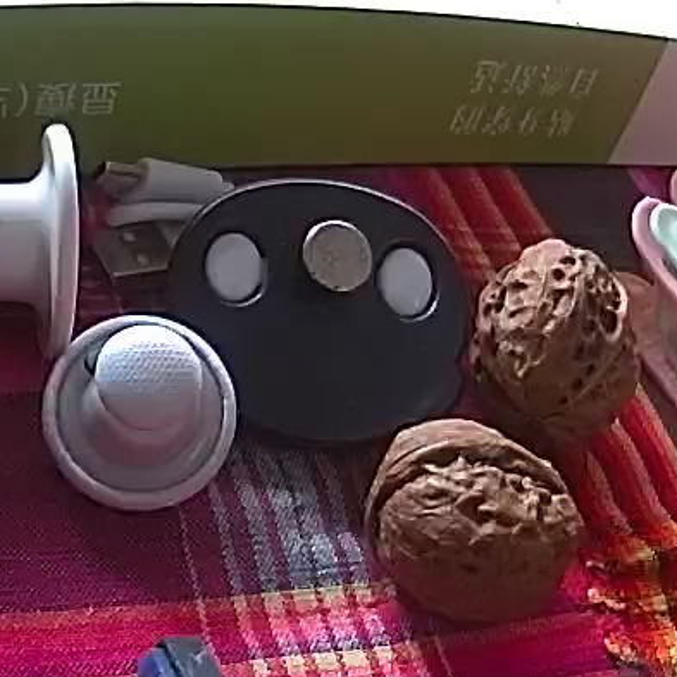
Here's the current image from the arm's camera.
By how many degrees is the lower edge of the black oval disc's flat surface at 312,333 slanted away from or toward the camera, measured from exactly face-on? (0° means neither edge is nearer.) 18° toward
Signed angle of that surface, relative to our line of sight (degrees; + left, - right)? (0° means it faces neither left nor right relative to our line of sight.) -11
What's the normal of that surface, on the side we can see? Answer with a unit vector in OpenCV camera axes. (0.21, -0.30, -0.93)
